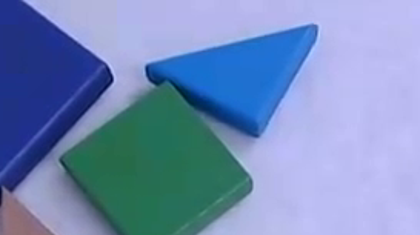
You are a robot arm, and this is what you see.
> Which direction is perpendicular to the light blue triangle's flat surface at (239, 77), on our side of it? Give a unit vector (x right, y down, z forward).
x=-0.09, y=-0.52, z=-0.85
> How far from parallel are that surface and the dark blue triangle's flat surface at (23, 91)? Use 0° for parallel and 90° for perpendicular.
1 deg.
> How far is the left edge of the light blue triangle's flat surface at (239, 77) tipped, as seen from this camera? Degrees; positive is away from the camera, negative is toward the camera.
4
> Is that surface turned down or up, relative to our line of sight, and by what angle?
34 deg up.
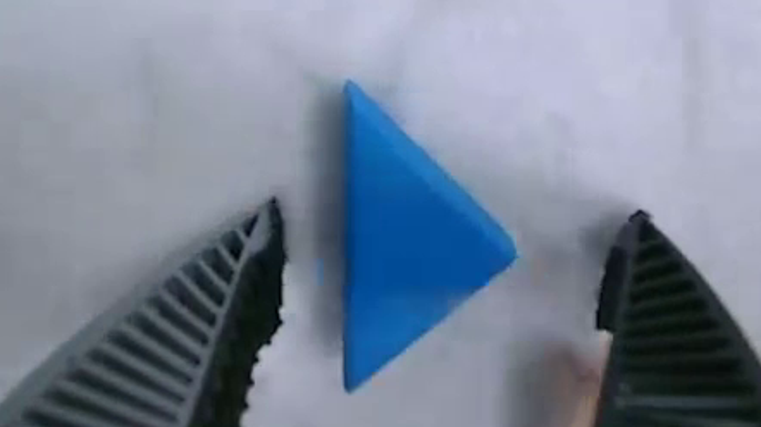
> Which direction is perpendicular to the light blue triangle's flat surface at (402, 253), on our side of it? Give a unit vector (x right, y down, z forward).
x=0.05, y=0.34, z=-0.94
